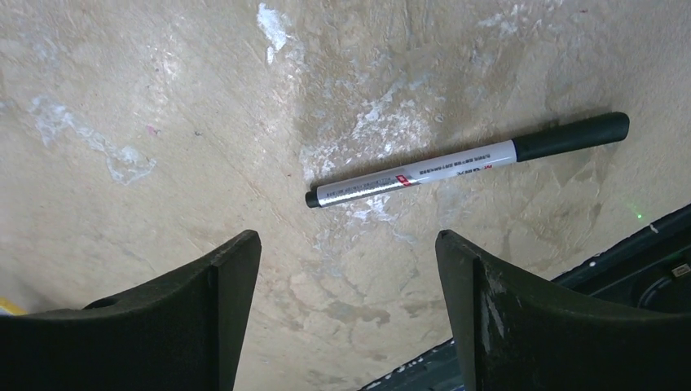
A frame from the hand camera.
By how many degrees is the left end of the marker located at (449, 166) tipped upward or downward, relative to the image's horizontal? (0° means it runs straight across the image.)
down by 13 deg

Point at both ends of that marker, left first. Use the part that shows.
(305, 200) and (629, 124)

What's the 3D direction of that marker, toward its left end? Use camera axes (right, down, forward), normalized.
x=-0.93, y=0.21, z=0.31

